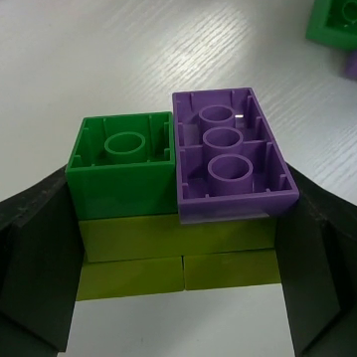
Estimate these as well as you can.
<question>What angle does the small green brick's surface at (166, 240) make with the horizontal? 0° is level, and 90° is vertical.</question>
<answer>30 degrees</answer>
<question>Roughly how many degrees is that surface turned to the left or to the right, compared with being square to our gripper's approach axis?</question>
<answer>2 degrees to the right</answer>
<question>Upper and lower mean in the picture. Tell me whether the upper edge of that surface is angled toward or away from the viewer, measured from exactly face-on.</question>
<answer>Toward the viewer</answer>
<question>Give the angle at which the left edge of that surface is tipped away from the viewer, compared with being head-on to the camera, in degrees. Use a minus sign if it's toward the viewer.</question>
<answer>2</answer>
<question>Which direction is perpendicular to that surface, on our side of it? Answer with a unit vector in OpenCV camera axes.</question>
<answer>x=-0.01, y=0.61, z=-0.79</answer>
